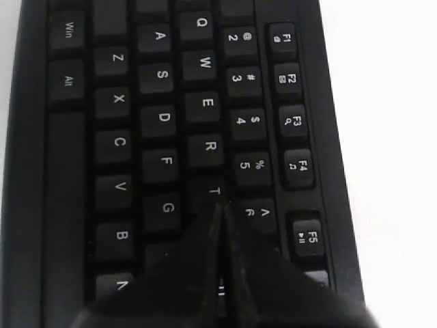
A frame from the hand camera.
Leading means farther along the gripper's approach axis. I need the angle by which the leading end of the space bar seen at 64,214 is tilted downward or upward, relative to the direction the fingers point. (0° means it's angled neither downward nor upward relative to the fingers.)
59° up

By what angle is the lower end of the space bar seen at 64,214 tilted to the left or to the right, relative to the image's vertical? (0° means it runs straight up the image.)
1° left

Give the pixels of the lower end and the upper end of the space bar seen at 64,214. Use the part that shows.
63,327 and 65,112

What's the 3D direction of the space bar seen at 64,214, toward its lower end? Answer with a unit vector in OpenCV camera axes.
(0.07, 0.99, -0.15)

